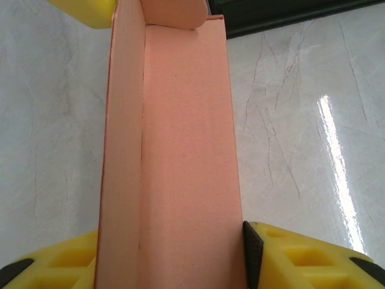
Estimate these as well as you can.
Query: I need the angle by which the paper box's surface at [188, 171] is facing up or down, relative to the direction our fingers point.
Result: up by 42°
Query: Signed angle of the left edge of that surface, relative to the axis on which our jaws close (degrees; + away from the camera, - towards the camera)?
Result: 4
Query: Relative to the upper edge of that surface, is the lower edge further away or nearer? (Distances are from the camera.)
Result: nearer
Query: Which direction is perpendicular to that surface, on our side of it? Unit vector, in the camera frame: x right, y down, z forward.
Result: [-0.06, -0.27, -0.96]
